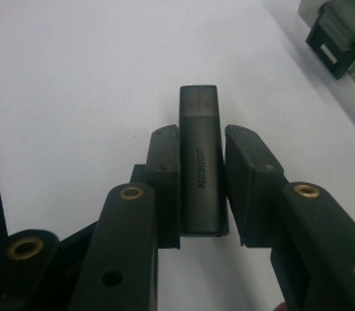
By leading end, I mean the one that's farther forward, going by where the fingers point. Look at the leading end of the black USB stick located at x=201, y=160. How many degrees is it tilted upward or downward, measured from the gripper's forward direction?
48 degrees up
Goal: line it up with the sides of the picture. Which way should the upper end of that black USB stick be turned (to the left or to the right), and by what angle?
turn it 2 degrees right
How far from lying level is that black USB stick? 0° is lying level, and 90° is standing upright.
3 degrees
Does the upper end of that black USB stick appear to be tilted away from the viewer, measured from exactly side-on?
yes
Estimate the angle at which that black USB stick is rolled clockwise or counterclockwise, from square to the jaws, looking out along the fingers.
1 degree CCW
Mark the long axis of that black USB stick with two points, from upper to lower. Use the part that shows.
x=198, y=85 and x=204, y=236
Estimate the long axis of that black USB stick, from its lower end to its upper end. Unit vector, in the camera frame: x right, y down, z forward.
x=0.00, y=-0.90, z=0.43
